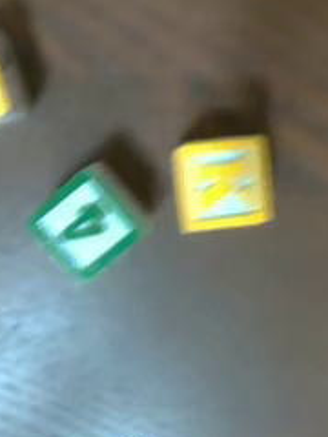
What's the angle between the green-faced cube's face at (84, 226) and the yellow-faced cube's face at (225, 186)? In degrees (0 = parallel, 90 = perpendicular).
0°
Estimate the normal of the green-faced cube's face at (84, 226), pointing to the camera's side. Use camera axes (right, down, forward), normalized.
x=-0.02, y=0.14, z=-0.99
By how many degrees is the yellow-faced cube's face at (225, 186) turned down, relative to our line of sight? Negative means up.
5
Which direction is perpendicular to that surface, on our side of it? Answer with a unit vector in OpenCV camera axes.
x=-0.02, y=0.14, z=-0.99
